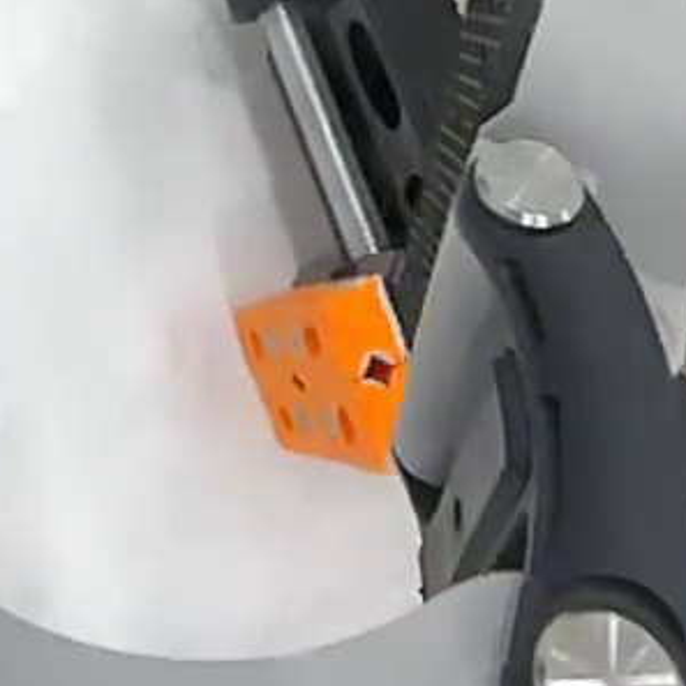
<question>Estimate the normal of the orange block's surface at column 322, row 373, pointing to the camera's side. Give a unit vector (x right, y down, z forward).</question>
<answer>[-0.79, 0.41, -0.46]</answer>
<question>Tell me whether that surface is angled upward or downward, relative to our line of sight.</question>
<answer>down</answer>
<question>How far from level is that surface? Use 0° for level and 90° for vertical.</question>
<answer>82 degrees</answer>
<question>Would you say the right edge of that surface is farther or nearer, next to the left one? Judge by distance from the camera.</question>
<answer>nearer</answer>
